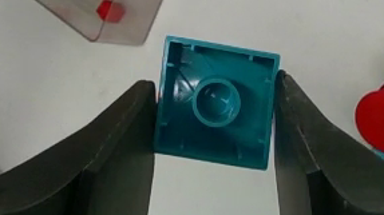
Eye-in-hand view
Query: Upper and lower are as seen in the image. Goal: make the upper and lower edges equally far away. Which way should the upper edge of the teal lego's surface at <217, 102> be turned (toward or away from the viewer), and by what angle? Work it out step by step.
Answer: Normal (right, down, forward): [-0.11, 0.03, -0.99]
Result: Turn it 1° away from the viewer
